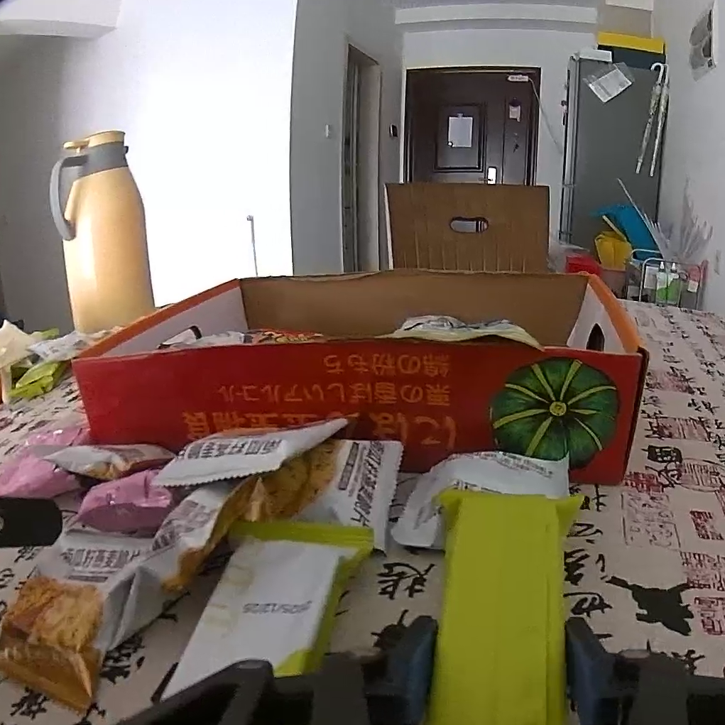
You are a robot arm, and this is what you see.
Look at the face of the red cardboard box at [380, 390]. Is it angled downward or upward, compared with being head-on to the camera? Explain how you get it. Normal (right, down, forward): [-0.28, 0.37, -0.89]
Result: down
